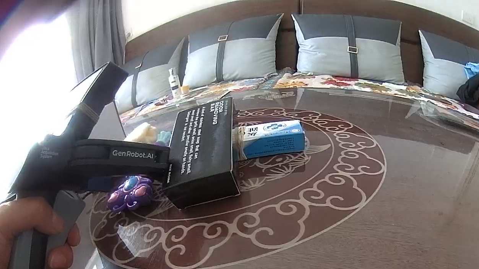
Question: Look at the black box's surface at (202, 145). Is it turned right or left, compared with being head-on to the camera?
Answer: Left

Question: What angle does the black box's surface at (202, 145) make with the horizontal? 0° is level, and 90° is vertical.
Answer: 22°

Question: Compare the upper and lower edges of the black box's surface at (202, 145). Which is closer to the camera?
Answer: Lower

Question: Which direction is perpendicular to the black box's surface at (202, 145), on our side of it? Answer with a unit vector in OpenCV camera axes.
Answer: (-0.27, -0.70, -0.66)

